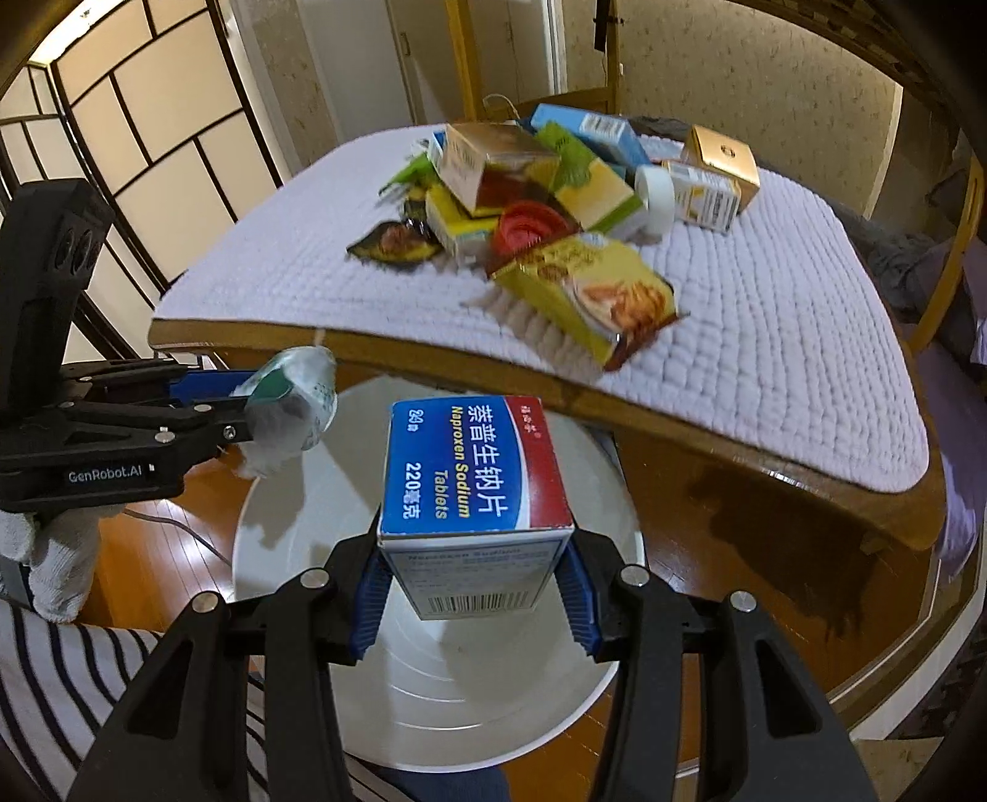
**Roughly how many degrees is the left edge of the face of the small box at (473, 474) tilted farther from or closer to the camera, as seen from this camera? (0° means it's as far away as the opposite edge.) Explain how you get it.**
Normal (right, down, forward): [0.07, -0.73, -0.68]
Result: closer by 2°

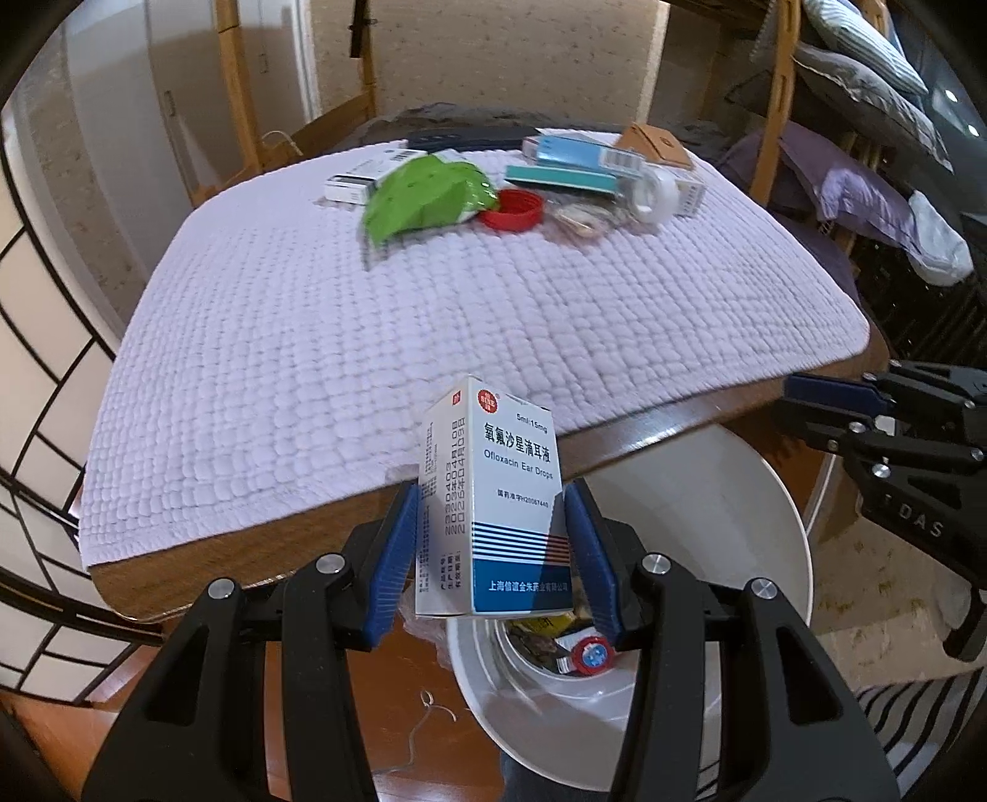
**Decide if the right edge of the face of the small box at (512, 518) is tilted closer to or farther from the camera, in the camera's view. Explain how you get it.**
Normal (right, down, forward): [0.57, -0.45, -0.69]
Result: farther

